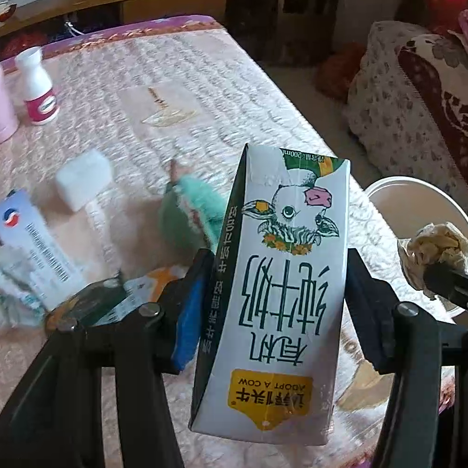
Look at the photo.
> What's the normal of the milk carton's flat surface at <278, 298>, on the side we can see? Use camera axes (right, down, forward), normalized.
x=-0.02, y=-0.34, z=-0.94
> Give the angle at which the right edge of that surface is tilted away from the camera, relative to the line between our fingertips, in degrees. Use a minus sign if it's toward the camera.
5
